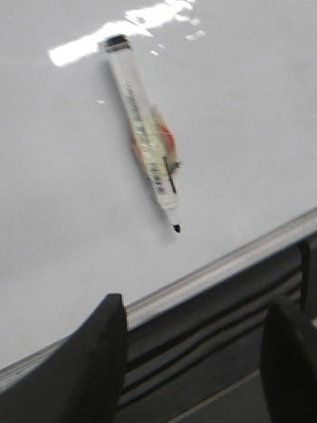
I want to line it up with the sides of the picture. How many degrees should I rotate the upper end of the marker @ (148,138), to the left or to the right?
turn it right by 18°

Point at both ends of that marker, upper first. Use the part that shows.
(115,36) and (179,232)

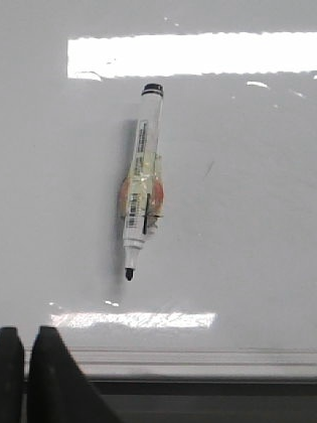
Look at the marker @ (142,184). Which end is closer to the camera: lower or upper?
lower

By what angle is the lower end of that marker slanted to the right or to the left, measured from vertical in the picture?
left by 7°

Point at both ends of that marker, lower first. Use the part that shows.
(131,280) and (154,83)

